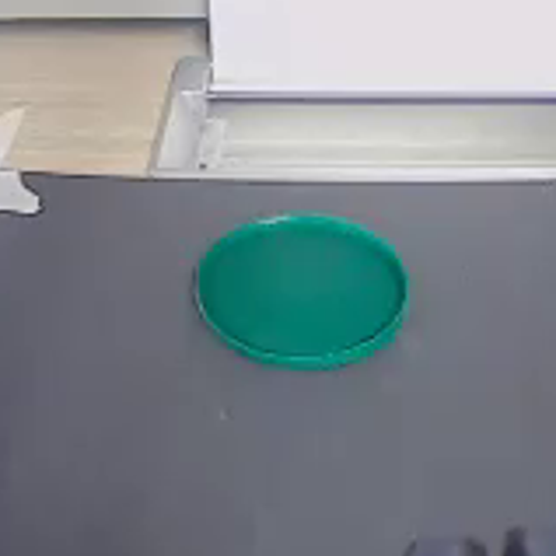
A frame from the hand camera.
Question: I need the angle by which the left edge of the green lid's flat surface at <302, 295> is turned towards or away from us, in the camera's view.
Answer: 4 degrees away.

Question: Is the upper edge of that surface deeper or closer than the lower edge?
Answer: Deeper.

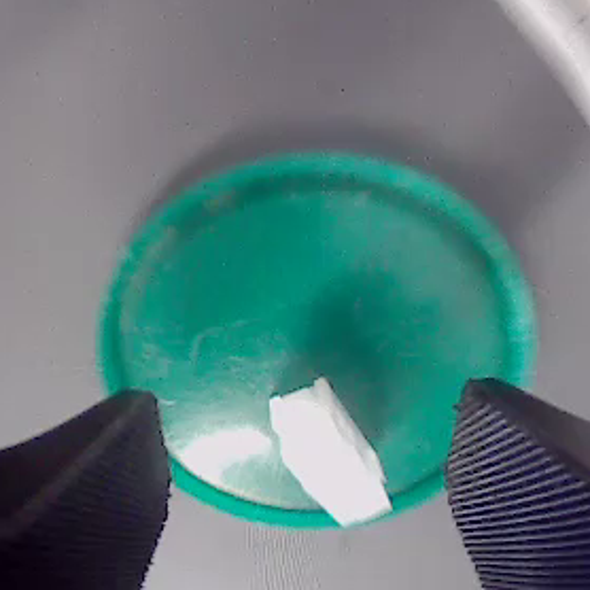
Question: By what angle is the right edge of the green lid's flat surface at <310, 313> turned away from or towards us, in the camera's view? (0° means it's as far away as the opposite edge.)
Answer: 3 degrees away.

